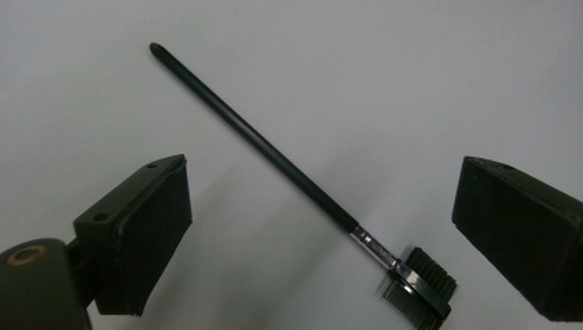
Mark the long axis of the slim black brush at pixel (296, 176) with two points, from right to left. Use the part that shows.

(449, 315) and (151, 44)

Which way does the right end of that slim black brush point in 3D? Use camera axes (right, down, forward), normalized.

(0.74, 0.67, -0.05)

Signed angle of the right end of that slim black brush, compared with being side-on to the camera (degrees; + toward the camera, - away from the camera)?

1

